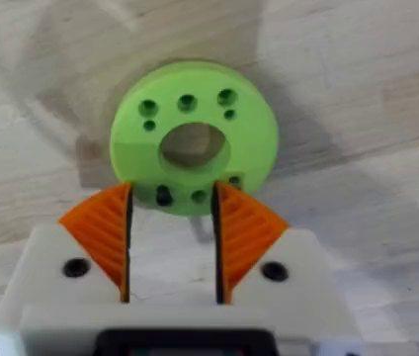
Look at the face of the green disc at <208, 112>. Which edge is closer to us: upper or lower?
the upper edge

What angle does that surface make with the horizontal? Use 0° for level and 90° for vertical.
0 degrees

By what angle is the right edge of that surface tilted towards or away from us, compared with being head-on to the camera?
7 degrees away from us

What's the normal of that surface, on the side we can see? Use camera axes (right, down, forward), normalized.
x=0.11, y=0.55, z=-0.83

